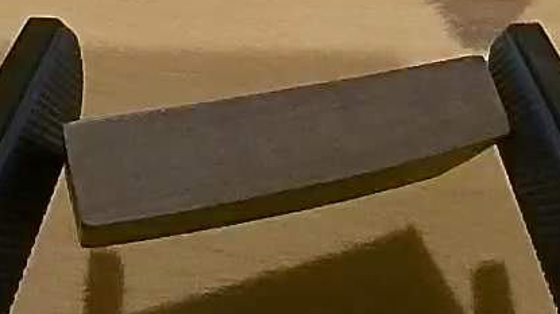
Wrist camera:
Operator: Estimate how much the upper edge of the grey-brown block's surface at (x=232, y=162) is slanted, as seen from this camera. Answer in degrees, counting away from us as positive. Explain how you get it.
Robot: Normal (right, down, forward): [0.14, -0.21, -0.97]
Result: 12
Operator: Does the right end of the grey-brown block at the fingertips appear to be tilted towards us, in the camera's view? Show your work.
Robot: Ends: right (x=502, y=101); left (x=70, y=188)
Axis, left to right (right, down, forward): [0.96, -0.20, 0.20]
Result: no
